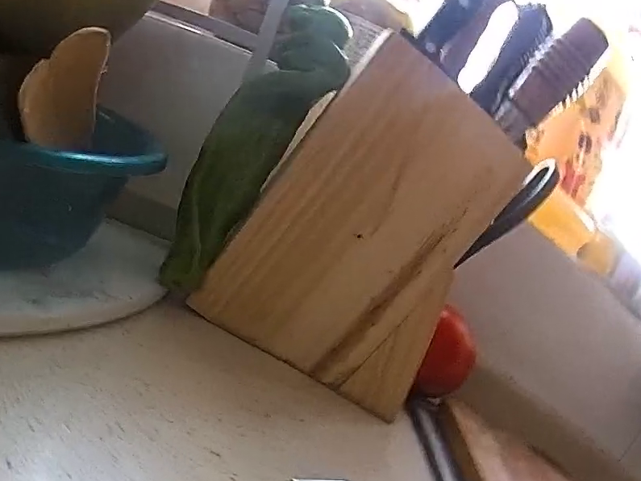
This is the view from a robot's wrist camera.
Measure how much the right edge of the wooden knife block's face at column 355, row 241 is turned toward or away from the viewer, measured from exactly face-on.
4 degrees away
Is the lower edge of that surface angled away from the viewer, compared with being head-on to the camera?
Yes
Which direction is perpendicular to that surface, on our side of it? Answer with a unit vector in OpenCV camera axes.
x=0.02, y=0.24, z=-0.97
